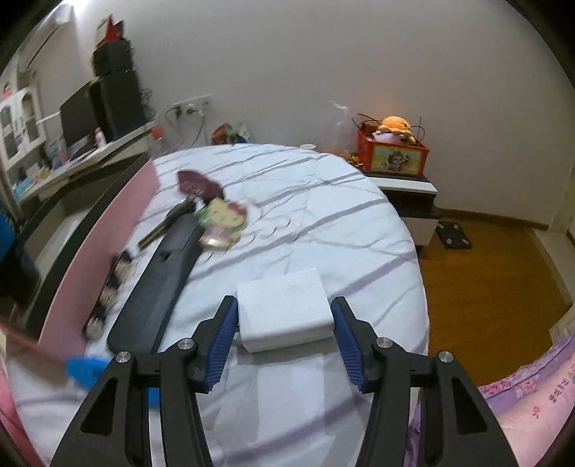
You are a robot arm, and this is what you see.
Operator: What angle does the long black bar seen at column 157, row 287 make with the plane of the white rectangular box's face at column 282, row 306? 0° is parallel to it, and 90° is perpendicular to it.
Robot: 1 degree
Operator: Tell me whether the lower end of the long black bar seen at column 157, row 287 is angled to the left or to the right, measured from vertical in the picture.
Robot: left
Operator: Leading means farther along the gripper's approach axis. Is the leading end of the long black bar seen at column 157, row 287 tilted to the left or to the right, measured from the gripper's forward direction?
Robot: right
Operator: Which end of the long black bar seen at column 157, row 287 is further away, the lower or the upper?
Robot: the upper end
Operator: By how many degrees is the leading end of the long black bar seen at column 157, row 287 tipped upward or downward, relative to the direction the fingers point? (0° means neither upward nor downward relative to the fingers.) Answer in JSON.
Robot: {"direction": "up", "degrees": 31}
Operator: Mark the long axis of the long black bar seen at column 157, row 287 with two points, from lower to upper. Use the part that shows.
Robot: column 126, row 362 and column 197, row 215
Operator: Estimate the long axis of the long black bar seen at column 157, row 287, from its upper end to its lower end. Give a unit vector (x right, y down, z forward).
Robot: (-0.11, 0.67, -0.73)
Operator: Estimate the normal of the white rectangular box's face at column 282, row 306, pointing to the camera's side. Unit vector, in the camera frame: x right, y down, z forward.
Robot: (-0.09, -0.75, -0.66)
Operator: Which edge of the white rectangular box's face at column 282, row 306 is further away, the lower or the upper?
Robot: the upper edge
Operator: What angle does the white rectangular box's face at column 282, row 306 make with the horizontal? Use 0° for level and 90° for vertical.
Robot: 2 degrees
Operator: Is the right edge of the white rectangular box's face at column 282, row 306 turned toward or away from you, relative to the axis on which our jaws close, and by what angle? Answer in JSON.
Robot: {"direction": "toward", "degrees": 6}
